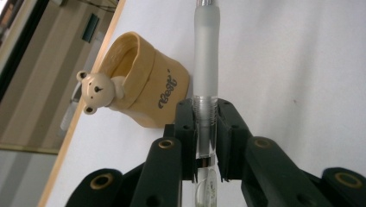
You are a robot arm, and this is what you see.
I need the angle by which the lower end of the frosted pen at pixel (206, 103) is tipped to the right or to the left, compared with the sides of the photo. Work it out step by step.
Ends: lower (205, 206); upper (206, 0)
Result: 0 deg.

